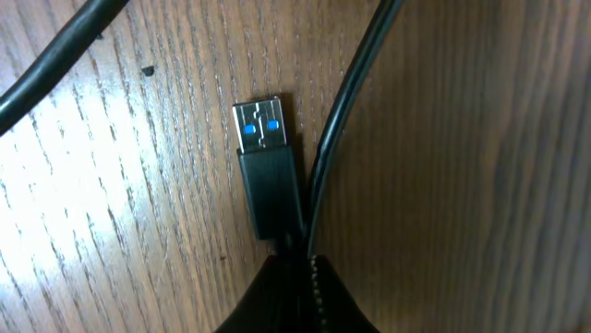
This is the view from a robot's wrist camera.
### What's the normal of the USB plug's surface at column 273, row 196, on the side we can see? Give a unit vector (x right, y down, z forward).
[0.11, 0.28, -0.95]

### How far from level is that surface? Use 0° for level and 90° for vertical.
4 degrees

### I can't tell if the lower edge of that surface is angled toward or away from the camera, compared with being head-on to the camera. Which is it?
away

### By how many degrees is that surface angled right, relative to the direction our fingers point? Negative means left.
7

